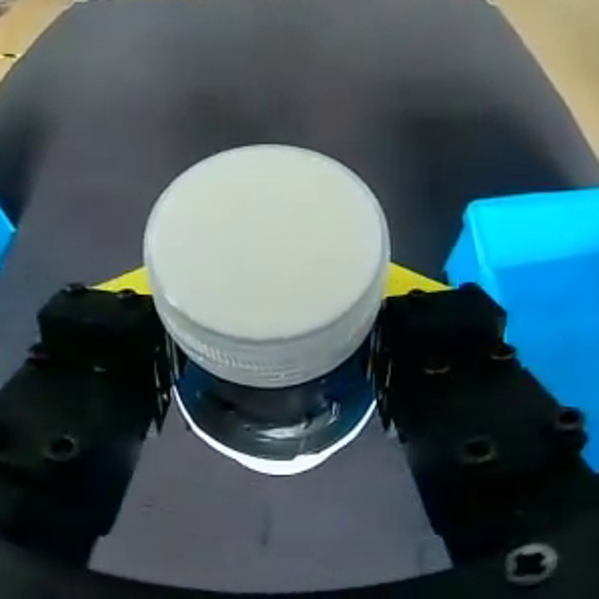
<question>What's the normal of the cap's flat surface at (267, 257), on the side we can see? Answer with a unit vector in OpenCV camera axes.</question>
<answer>x=0.01, y=-0.28, z=-0.96</answer>
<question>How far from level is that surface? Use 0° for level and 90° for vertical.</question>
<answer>8°.</answer>
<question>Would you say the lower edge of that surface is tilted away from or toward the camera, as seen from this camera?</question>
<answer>Toward the camera.</answer>
